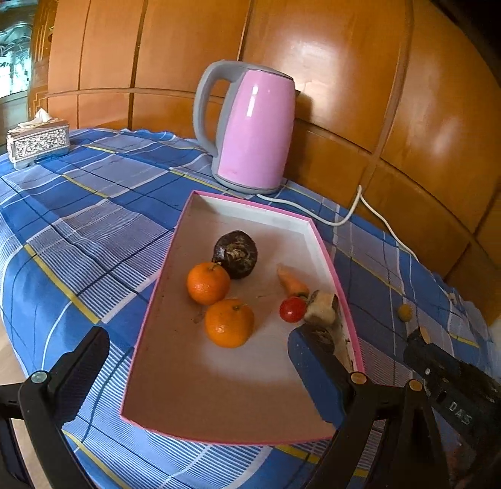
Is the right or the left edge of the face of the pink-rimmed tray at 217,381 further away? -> The right edge.
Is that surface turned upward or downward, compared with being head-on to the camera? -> Upward.
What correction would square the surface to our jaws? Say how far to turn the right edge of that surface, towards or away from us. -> Turn it 7° towards us.
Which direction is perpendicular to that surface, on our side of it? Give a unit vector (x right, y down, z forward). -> x=0.29, y=-0.76, z=-0.58
